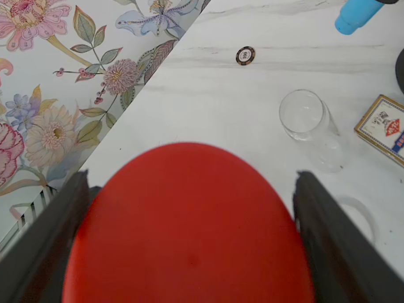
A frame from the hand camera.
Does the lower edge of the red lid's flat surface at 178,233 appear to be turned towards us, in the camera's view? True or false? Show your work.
Normal (right, down, forward): [0.03, -0.39, -0.92]
Result: True.

